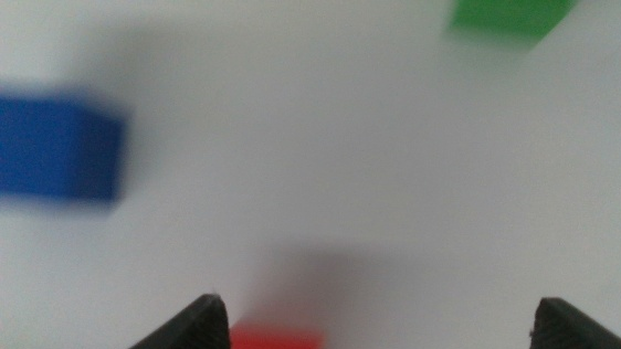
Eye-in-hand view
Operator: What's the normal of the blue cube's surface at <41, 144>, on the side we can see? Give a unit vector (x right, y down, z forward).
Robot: (-0.07, -0.06, -1.00)
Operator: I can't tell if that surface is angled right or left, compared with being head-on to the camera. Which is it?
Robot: left
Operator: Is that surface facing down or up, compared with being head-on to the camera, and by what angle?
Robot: up by 7 degrees
